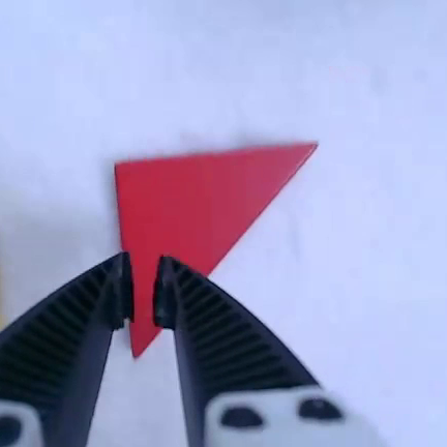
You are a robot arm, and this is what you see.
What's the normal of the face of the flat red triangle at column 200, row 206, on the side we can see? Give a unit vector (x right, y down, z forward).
x=0.11, y=0.15, z=-0.98
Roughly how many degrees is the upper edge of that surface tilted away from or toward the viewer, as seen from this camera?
6 deg toward
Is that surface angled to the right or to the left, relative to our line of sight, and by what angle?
4 deg right
